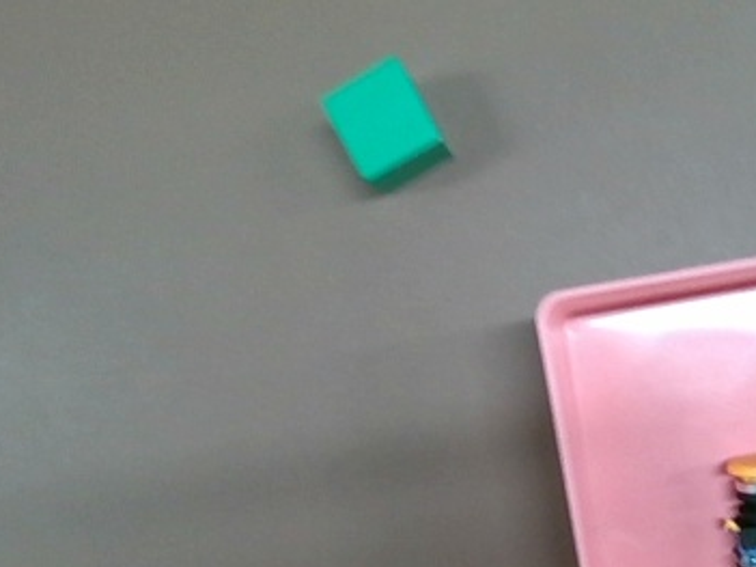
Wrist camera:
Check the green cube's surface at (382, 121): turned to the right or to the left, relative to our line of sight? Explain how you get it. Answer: Normal (right, down, forward): (-0.26, -0.01, -0.97)
Result: Left
